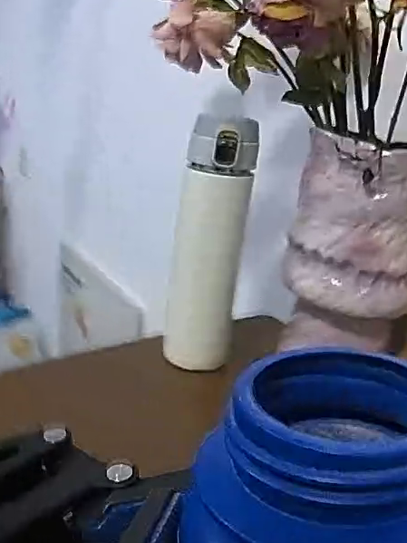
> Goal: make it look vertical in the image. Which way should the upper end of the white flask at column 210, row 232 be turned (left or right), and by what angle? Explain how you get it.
Ends: upper column 235, row 95; lower column 190, row 371
Result: turn it left by 9 degrees
